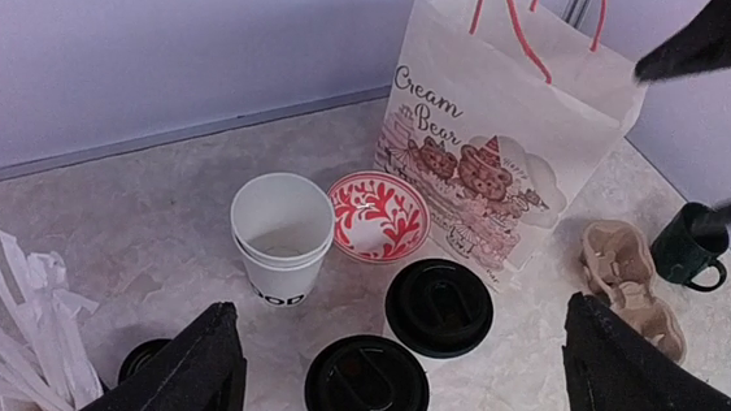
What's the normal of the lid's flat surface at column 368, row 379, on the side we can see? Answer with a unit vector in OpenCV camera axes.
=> [0.15, -0.58, -0.80]
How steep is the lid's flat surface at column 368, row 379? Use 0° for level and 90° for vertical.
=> 1°
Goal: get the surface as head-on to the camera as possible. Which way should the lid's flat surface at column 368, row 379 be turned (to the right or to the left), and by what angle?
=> turn it 9° to the left
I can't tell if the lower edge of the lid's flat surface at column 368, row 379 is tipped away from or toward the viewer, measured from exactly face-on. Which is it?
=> toward the viewer
